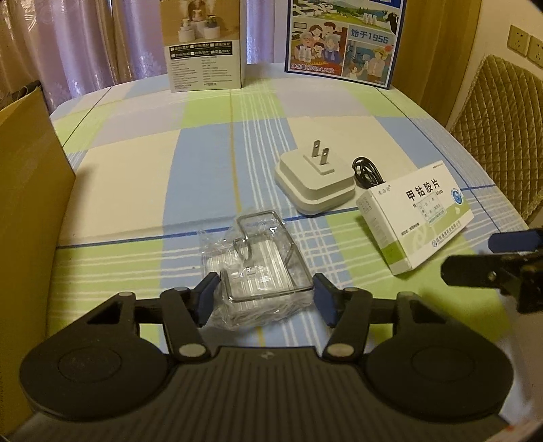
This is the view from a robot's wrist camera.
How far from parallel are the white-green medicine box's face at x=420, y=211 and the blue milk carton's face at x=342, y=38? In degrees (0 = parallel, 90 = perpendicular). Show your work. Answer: Normal (right, down, forward): x=0.17, y=-0.37, z=-0.91
Other normal: x=-0.17, y=0.76, z=-0.63
Result: 75°
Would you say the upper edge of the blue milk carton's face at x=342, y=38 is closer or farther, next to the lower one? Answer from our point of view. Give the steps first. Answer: Normal (right, down, forward): x=-0.17, y=0.76, z=-0.63
Result: closer
